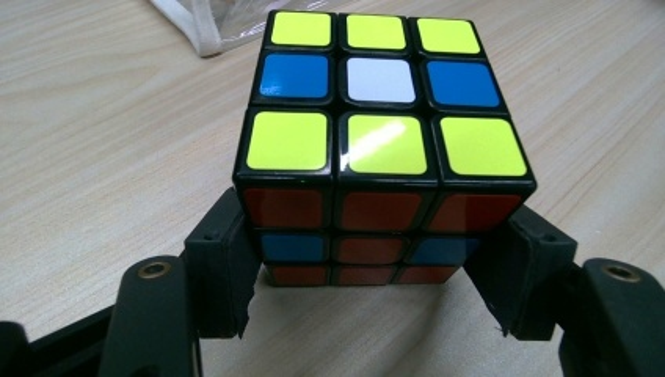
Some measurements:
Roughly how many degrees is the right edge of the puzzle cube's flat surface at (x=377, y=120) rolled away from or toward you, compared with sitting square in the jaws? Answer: away by 2°
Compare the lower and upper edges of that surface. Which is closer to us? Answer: lower
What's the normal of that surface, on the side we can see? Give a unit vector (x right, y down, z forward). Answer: (0.04, -0.53, -0.85)
